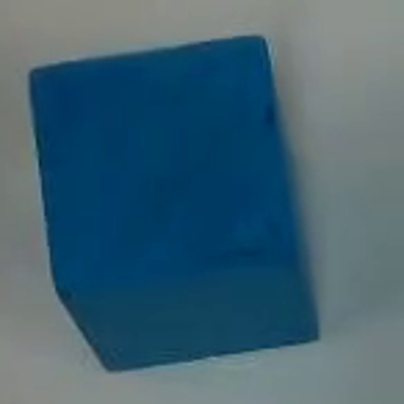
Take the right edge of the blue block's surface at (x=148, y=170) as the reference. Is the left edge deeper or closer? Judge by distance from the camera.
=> Deeper.
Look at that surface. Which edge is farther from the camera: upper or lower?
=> The upper edge.
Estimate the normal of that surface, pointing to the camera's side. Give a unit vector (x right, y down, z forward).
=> [-0.13, -0.42, -0.90]
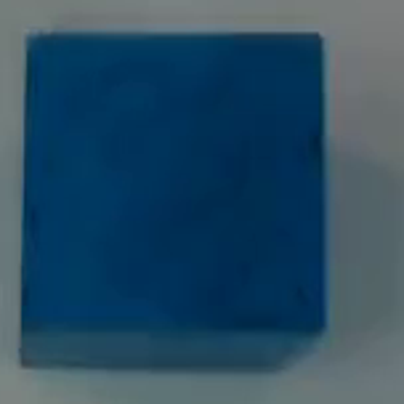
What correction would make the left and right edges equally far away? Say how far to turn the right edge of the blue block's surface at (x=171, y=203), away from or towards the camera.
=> Turn it 7° towards the camera.
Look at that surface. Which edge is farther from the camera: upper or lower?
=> The upper edge.
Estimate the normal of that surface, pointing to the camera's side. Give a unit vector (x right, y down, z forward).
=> [0.14, -0.24, -0.96]
